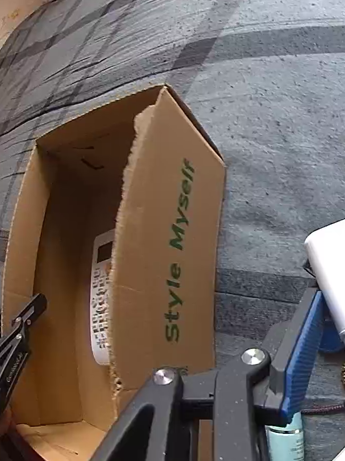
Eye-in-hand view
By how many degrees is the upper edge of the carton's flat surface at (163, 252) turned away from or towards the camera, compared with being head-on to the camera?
2° away
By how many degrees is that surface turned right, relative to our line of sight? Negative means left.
50
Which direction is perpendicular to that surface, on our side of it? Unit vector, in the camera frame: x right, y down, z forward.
x=0.78, y=-0.05, z=-0.62
